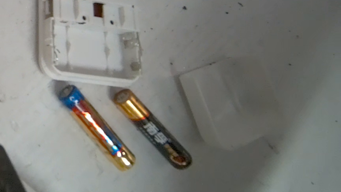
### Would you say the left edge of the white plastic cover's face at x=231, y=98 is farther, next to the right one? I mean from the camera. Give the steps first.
Normal (right, down, forward): x=0.70, y=-0.32, z=-0.64
Result: no

